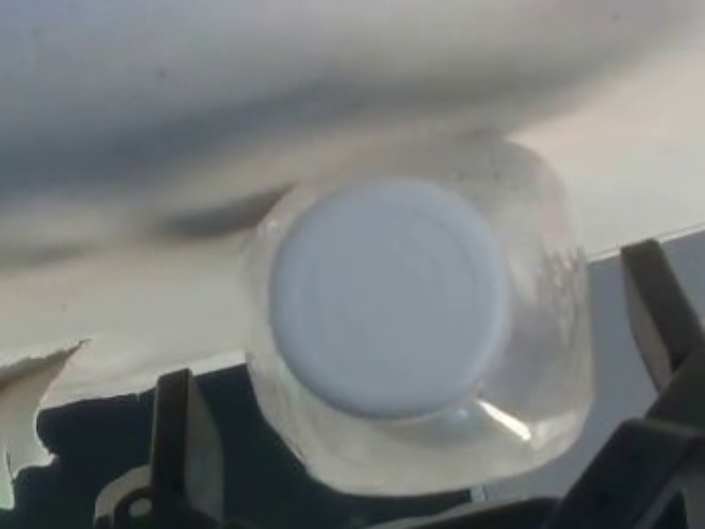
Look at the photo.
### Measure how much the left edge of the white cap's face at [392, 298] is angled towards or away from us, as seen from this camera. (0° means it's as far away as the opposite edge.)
0°

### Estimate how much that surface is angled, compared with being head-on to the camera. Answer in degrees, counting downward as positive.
-7

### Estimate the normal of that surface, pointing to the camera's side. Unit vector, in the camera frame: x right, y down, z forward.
[-0.04, -0.14, -0.99]

